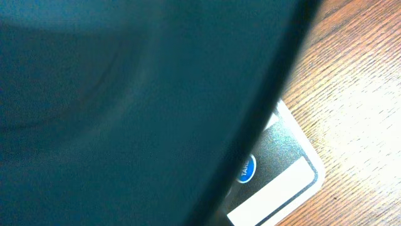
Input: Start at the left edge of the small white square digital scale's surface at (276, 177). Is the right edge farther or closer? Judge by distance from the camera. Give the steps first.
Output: Normal (right, down, forward): x=0.13, y=0.12, z=-0.98
Result: Farther.
